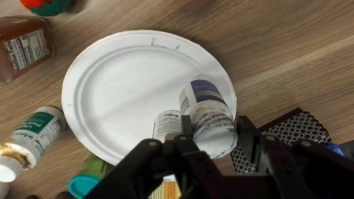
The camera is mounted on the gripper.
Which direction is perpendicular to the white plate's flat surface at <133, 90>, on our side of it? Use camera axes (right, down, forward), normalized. x=0.01, y=0.52, z=-0.86
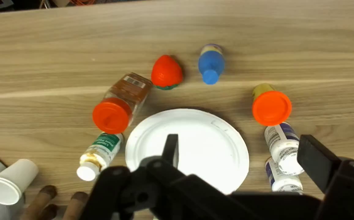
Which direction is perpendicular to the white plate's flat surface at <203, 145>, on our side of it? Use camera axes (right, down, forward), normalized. x=-0.17, y=0.45, z=-0.88
